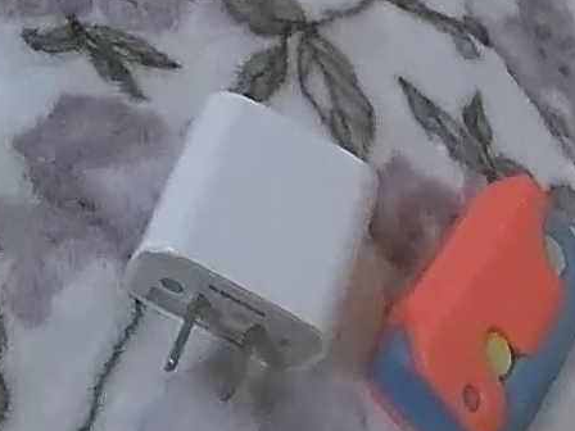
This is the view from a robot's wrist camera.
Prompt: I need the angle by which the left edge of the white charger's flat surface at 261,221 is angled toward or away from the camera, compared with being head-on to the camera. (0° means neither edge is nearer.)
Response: 20° toward

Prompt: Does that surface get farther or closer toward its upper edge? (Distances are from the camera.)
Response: farther

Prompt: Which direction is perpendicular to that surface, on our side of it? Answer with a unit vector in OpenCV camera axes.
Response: [0.34, -0.44, -0.83]

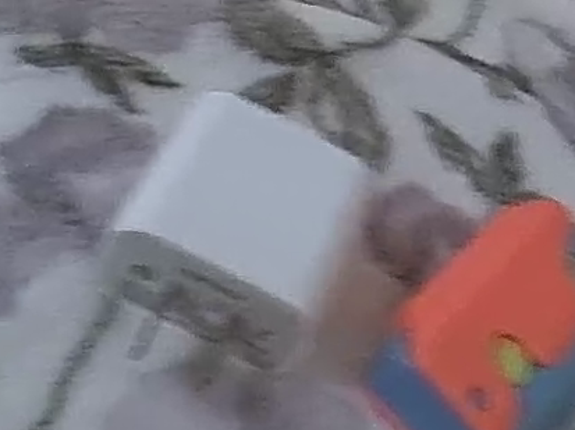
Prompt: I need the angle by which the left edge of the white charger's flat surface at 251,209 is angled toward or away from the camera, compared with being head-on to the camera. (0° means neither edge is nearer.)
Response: 18° toward

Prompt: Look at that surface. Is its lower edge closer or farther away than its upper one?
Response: closer

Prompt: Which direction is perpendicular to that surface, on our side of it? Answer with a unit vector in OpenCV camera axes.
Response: [0.29, -0.57, -0.77]

